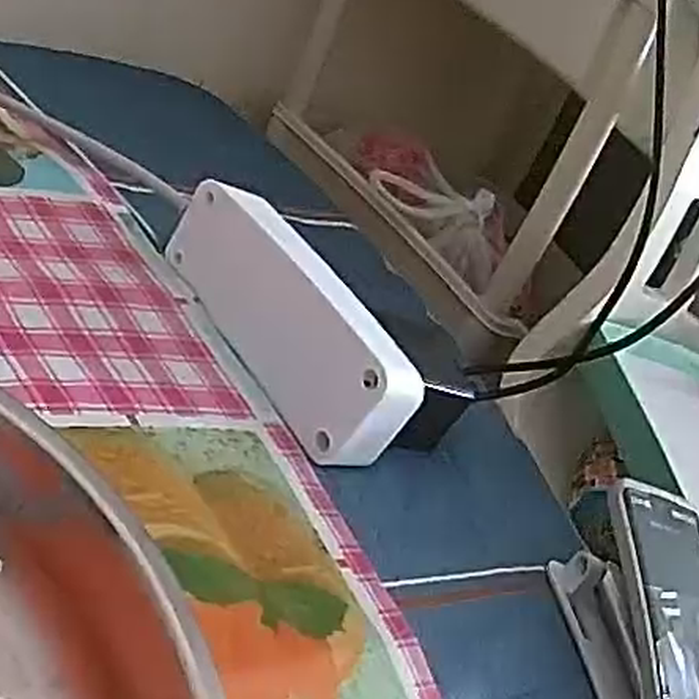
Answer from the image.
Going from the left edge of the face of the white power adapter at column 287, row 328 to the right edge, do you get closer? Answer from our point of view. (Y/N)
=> Y
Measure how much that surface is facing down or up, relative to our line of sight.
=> up by 8°
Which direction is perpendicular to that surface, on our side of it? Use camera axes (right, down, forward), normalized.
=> (-0.54, -0.12, -0.83)
